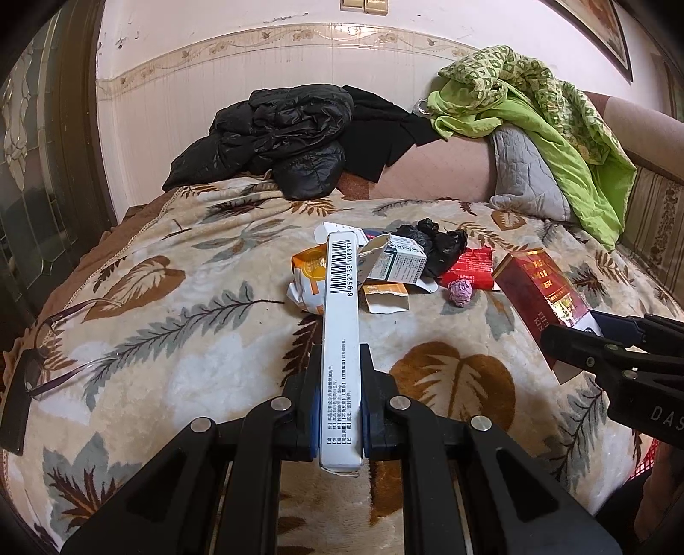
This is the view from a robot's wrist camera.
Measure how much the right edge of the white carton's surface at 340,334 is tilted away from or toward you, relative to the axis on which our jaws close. 6° toward.
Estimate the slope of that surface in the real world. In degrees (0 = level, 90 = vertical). 18°.
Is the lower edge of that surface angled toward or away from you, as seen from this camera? Toward.
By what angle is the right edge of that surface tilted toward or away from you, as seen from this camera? 6° toward.
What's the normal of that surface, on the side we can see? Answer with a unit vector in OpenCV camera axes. (-0.08, -0.64, -0.77)
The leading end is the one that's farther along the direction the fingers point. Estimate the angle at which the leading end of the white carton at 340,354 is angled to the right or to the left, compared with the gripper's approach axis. 0°.
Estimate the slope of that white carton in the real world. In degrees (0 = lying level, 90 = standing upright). 16°.
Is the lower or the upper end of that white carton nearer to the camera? Lower.
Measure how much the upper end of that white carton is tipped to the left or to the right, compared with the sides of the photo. 0°.
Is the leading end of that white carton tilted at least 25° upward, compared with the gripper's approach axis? Yes.
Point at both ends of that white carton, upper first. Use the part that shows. 339,231 and 341,475
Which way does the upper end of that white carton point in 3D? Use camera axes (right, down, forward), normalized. (-0.01, -0.76, 0.65)
